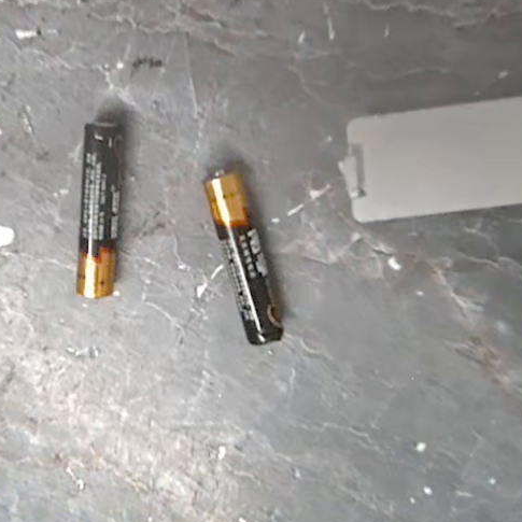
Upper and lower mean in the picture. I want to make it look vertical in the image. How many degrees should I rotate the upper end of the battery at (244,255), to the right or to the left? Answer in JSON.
{"turn": "right", "degrees": 16}
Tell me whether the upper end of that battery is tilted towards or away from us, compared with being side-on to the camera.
Towards
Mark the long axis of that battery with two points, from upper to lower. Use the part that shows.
(220,170) and (268,343)
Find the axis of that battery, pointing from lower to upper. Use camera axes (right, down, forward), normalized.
x=-0.27, y=-0.94, z=-0.19
